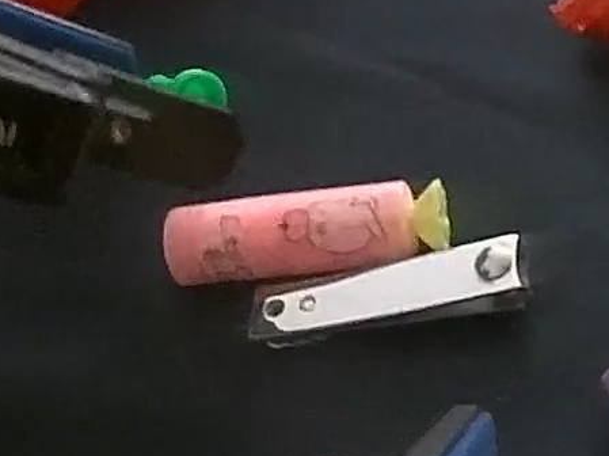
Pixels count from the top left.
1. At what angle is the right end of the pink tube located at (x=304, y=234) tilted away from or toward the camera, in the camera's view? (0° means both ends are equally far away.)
Toward the camera by 16 degrees
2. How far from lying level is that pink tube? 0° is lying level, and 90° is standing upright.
0 degrees
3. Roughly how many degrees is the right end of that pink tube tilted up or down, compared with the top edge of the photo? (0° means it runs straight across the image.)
Up by 8 degrees
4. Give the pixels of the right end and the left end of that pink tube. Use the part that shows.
(x=447, y=214) and (x=163, y=255)
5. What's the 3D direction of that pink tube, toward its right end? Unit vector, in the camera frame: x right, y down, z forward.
[0.95, -0.13, -0.28]
